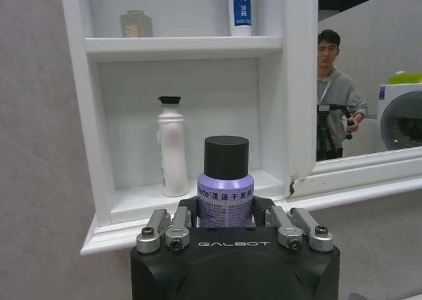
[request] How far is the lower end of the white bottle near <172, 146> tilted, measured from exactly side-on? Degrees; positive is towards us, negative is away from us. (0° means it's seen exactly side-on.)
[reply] -8
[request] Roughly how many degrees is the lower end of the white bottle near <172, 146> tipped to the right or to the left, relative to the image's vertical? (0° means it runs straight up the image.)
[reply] Right by 3 deg.
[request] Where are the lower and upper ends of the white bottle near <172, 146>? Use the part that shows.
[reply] <175, 196> and <169, 96>
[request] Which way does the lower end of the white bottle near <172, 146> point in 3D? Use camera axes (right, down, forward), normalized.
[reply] (0.03, 0.99, 0.15)
